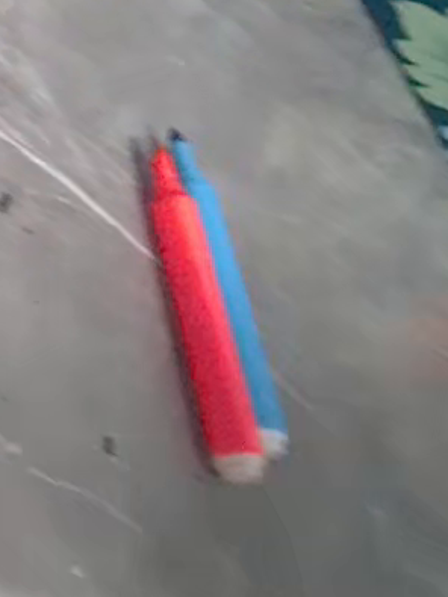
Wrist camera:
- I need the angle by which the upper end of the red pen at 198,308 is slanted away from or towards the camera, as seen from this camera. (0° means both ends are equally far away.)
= 24 degrees away
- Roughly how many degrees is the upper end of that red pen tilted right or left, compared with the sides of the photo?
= 15 degrees left
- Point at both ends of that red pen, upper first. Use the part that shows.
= 155,147 and 244,482
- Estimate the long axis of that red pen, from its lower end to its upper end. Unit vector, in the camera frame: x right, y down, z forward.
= x=-0.20, y=-0.89, z=0.41
